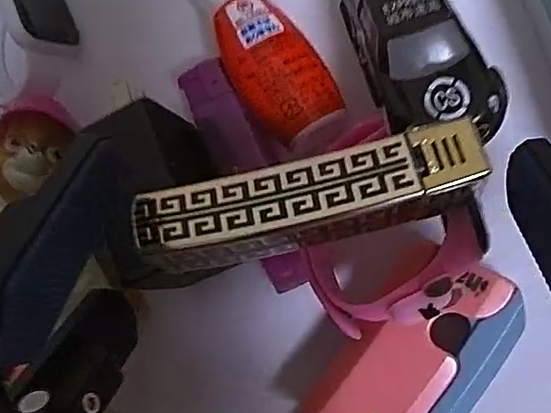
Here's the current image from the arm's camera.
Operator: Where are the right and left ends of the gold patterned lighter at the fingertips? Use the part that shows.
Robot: <485, 150> and <134, 241>
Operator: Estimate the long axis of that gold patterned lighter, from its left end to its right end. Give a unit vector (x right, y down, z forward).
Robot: x=0.96, y=-0.24, z=-0.13
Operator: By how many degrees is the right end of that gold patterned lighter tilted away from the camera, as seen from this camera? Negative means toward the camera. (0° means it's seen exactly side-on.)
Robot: -4
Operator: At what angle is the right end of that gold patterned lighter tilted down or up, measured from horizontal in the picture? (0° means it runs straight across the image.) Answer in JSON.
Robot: {"direction": "up", "degrees": 14}
